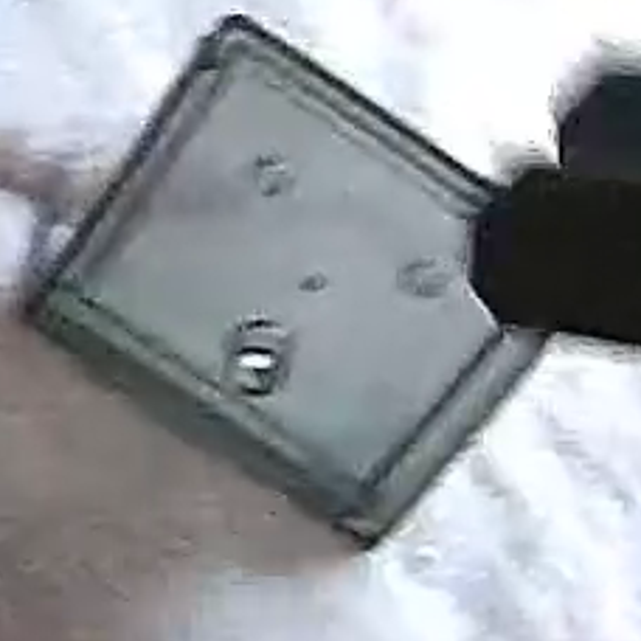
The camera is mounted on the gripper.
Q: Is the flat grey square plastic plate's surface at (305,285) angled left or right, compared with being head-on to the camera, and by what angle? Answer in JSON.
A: {"direction": "left", "degrees": 6}
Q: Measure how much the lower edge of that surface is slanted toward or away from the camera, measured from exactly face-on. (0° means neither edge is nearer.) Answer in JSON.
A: {"direction": "away", "degrees": 28}
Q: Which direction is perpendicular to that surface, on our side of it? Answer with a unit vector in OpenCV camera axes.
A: x=-0.08, y=0.48, z=-0.87
